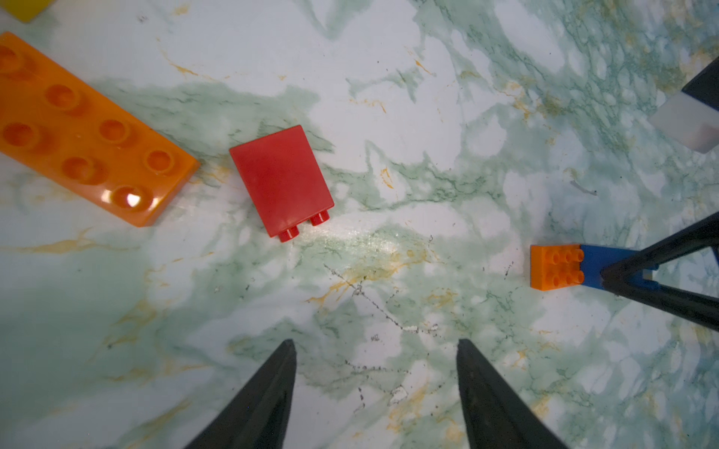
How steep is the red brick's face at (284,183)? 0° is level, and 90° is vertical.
1°.

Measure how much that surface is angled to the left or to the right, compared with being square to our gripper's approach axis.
Right by 27°.

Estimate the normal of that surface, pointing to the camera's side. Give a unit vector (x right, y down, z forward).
x=0.37, y=0.05, z=-0.93

